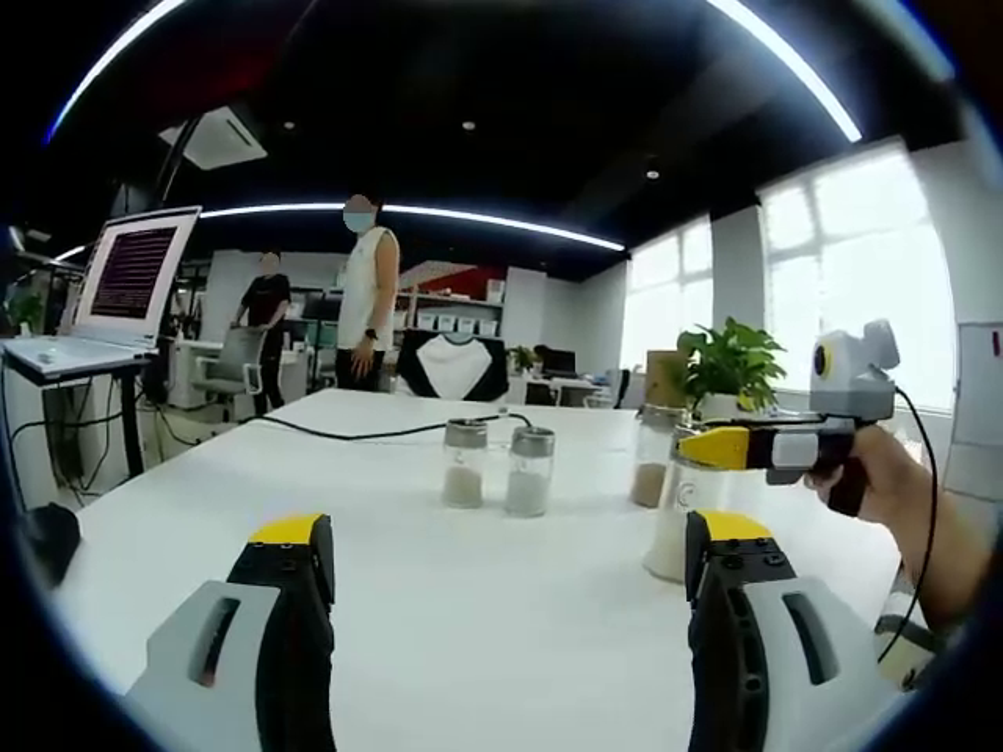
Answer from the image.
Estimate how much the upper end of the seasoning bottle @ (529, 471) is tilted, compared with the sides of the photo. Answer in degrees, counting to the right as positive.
5
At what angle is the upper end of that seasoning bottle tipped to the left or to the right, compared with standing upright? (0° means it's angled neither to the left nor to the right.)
Left by 2 deg
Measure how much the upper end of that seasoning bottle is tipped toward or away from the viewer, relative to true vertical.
Away by 2 deg
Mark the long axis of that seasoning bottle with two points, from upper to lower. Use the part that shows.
(533, 426) and (525, 516)
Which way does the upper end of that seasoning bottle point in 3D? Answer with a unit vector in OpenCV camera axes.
x=0.07, y=-1.00, z=-0.02
